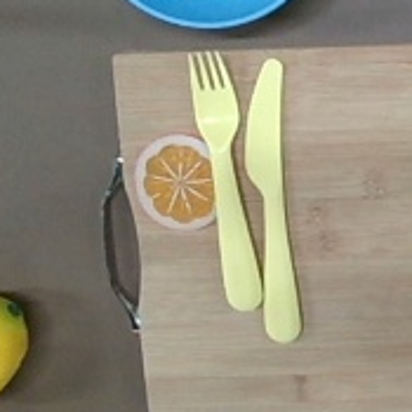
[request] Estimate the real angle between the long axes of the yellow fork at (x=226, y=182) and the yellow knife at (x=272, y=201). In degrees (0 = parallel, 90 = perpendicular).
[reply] 3 degrees
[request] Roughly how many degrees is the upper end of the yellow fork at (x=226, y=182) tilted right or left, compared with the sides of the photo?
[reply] 8 degrees left
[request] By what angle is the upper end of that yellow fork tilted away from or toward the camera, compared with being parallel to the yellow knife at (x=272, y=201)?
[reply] 0 degrees
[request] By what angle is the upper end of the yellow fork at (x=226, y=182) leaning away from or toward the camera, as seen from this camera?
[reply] 10 degrees toward
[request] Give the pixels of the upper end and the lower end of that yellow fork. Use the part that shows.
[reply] (x=207, y=53) and (x=245, y=311)
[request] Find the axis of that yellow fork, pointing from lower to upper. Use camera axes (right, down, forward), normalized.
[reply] x=-0.15, y=-0.97, z=-0.19
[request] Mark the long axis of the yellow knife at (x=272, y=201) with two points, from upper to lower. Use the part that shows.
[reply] (x=259, y=60) and (x=285, y=342)
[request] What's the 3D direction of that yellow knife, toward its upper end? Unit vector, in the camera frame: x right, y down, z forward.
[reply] x=-0.10, y=-0.98, z=-0.19
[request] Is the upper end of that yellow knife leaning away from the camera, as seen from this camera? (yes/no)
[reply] No
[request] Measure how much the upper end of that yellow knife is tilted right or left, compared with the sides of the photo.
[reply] 5 degrees left
